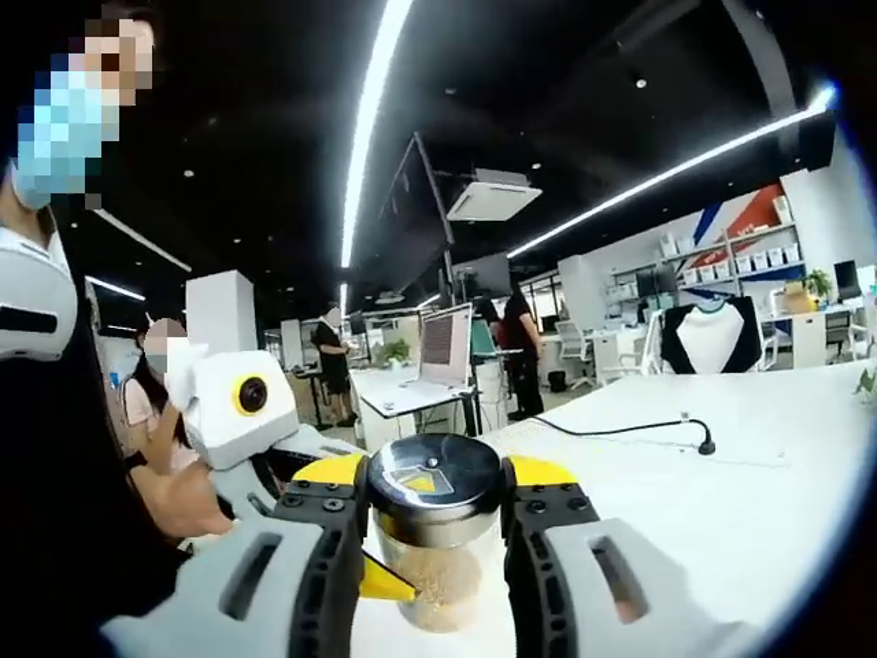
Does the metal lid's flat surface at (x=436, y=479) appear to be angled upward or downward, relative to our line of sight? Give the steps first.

Normal (right, down, forward): (-0.01, -0.97, -0.26)
Result: Upward

